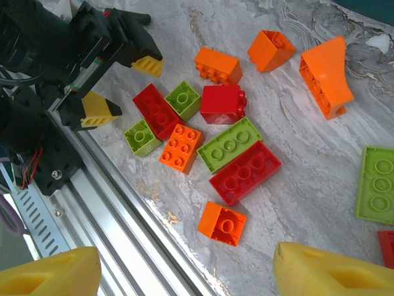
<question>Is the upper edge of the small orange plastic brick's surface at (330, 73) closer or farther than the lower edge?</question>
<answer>Farther.</answer>
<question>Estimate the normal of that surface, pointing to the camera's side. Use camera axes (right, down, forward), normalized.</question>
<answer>x=-0.30, y=-0.28, z=-0.91</answer>
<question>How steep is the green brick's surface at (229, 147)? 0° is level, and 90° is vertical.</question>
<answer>2 degrees.</answer>
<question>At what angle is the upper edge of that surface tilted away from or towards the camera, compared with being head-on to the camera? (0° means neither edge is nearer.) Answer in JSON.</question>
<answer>{"direction": "away", "degrees": 19}</answer>
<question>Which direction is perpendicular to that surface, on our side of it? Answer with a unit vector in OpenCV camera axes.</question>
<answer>x=-0.31, y=-0.31, z=-0.90</answer>
